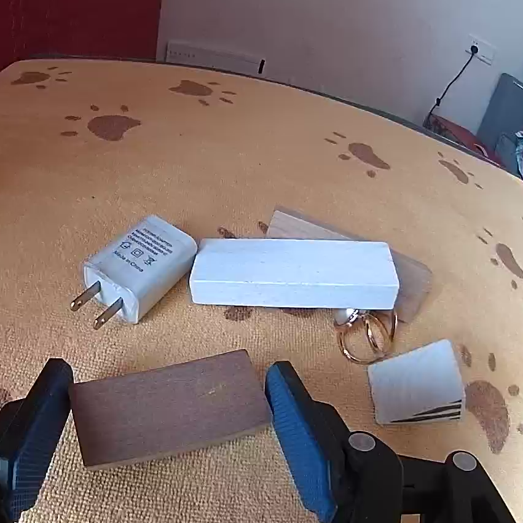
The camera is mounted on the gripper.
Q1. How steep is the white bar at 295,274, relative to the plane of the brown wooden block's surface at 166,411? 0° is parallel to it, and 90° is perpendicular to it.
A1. 20°

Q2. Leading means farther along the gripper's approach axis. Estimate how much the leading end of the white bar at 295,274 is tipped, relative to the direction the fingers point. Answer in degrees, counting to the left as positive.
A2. 71

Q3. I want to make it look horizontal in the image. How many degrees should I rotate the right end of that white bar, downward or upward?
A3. turn it 2° up

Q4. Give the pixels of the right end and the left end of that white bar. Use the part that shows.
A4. 398,277 and 190,271

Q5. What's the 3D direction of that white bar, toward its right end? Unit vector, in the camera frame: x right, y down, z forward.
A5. [1.00, 0.02, -0.08]

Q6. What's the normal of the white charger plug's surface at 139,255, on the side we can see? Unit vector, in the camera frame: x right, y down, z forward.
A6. [0.30, -0.67, -0.68]

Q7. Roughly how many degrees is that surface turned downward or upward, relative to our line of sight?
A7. 43° up

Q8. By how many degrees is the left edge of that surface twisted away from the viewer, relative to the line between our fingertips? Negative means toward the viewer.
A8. -6

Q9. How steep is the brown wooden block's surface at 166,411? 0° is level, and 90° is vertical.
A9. 8°

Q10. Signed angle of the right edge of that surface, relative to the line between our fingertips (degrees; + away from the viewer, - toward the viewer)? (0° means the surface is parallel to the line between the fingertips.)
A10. 5

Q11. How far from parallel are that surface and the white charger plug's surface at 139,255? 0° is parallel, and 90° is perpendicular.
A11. 8°

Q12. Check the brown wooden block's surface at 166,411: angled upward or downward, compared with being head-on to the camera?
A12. up

